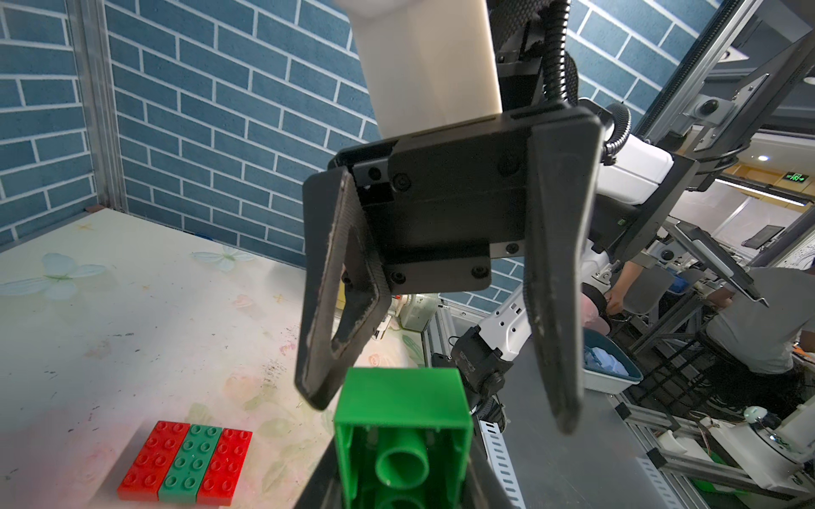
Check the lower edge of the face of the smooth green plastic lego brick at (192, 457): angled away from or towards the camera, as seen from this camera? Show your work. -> Normal (right, down, forward): (0.27, -0.85, -0.45)
Result: towards
